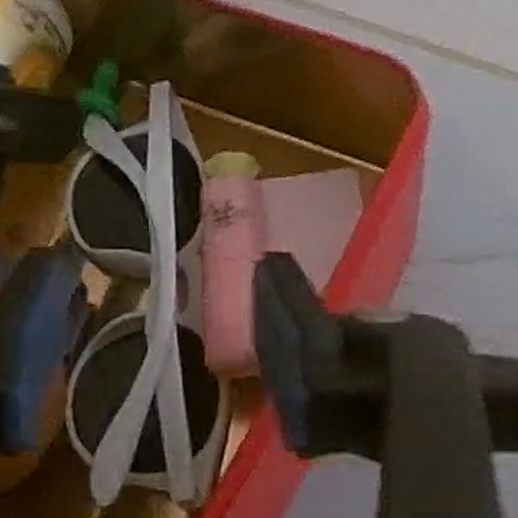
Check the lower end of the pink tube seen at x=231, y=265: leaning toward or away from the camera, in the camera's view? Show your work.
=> Ends: lower x=223, y=378; upper x=237, y=152
Axis, upper to lower (right, down, forward): (-0.04, 0.90, -0.44)
Result: Toward
